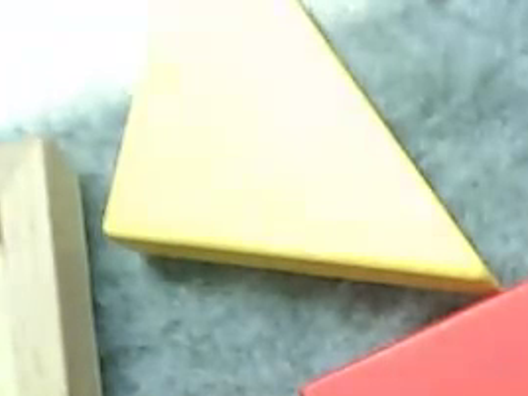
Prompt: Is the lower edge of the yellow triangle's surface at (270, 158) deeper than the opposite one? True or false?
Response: false

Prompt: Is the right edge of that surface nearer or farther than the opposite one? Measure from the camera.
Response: nearer

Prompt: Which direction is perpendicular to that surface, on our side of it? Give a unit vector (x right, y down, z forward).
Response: x=-0.45, y=-0.43, z=-0.78

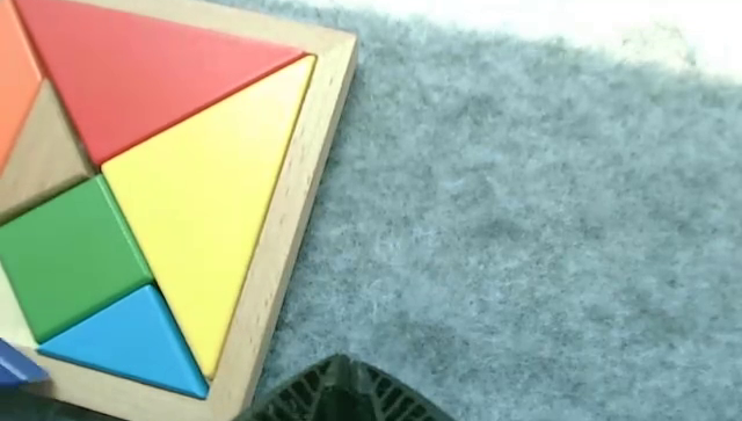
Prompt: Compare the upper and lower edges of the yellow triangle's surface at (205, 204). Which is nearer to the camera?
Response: lower

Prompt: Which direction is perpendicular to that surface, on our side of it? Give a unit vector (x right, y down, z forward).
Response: x=-0.01, y=-0.32, z=-0.95

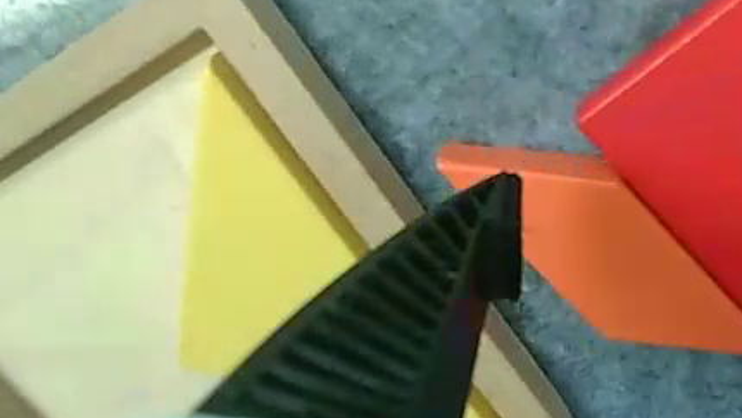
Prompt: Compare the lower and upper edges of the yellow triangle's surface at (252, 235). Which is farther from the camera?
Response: lower

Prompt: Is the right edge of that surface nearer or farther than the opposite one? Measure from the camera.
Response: nearer

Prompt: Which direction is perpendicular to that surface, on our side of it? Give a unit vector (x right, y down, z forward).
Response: x=-0.29, y=0.51, z=-0.81

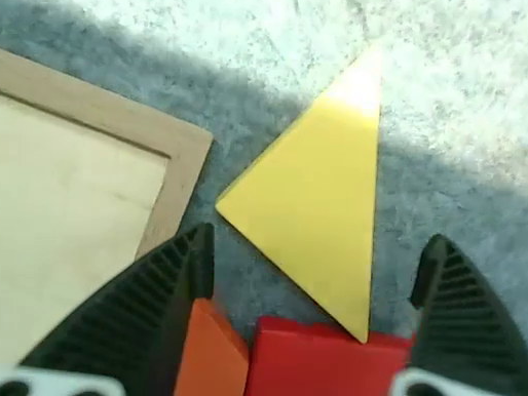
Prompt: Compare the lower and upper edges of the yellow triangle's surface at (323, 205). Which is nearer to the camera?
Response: upper

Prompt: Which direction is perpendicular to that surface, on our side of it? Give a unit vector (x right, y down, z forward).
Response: x=0.04, y=0.31, z=-0.95

